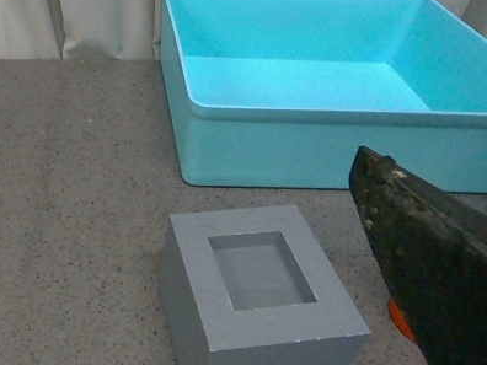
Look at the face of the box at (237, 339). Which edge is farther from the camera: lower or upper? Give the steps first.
Normal (right, down, forward): [0.22, -0.69, -0.69]
Result: upper
